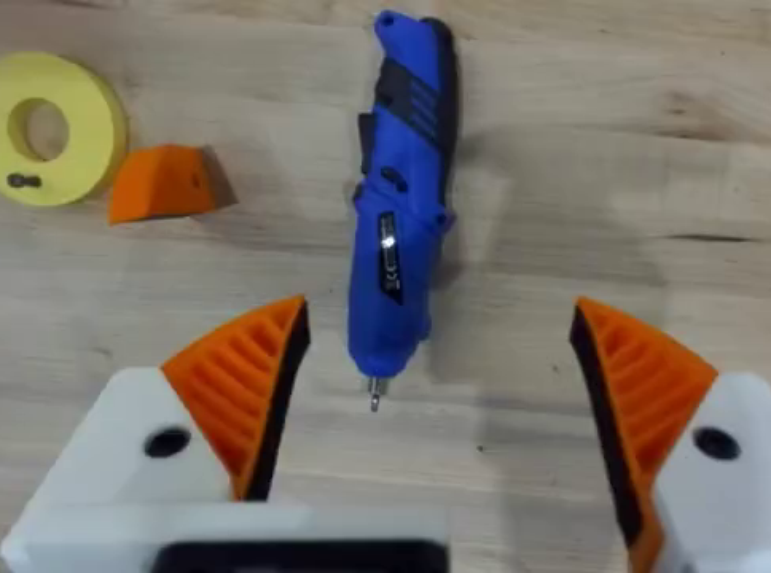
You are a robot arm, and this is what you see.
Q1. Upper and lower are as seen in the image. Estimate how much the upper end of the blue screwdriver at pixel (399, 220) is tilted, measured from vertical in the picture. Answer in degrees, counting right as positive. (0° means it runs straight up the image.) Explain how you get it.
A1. Ends: upper (427, 17); lower (372, 411)
Result: 8

